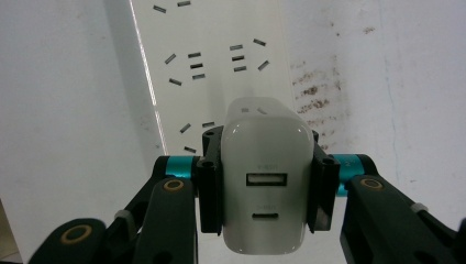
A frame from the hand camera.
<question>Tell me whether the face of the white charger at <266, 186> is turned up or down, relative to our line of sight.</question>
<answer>Down</answer>
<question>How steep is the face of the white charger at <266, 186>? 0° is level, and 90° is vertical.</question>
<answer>8°</answer>
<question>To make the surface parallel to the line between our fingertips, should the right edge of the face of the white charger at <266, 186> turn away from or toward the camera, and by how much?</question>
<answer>0°</answer>
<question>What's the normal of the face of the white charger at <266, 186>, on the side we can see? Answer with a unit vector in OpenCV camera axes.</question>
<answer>x=0.01, y=0.26, z=-0.96</answer>
